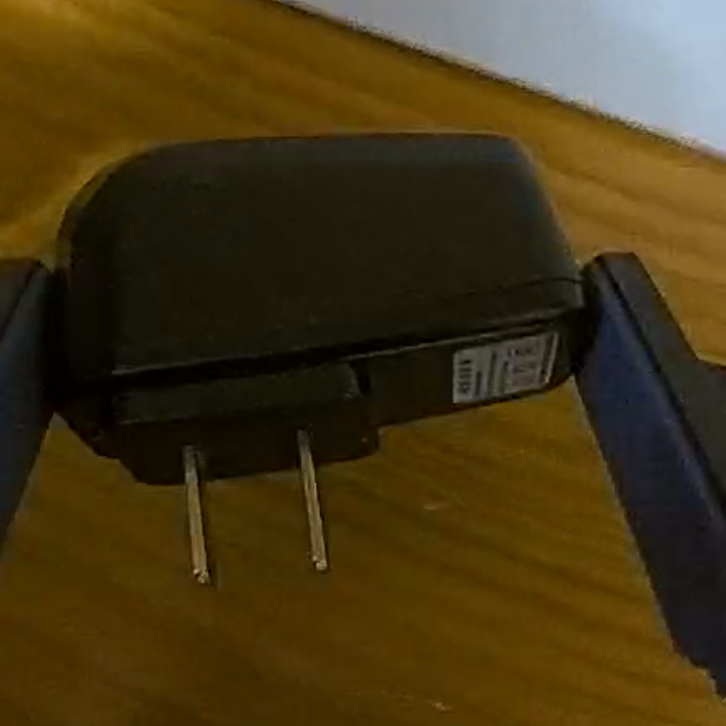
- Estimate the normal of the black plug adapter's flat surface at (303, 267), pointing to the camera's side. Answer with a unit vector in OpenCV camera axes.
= x=0.05, y=-0.46, z=-0.89
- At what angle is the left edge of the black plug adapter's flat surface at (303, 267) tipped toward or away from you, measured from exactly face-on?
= 1 deg toward.
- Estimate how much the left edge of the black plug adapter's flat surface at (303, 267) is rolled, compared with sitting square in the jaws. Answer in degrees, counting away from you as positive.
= -1
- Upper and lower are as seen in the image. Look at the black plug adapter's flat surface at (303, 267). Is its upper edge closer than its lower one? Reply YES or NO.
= NO
